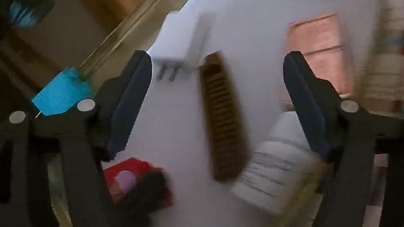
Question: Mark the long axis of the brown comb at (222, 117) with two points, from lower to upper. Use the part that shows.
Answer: (234, 180) and (210, 53)

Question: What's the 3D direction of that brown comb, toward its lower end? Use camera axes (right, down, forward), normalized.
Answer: x=0.10, y=0.88, z=-0.46

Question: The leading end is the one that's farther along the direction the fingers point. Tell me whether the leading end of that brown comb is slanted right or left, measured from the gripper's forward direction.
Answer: Left

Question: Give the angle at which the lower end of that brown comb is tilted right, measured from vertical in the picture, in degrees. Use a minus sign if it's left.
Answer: 10

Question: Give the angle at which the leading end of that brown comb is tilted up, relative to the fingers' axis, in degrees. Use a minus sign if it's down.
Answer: 20

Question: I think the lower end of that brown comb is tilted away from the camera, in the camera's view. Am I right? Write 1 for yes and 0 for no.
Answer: 0

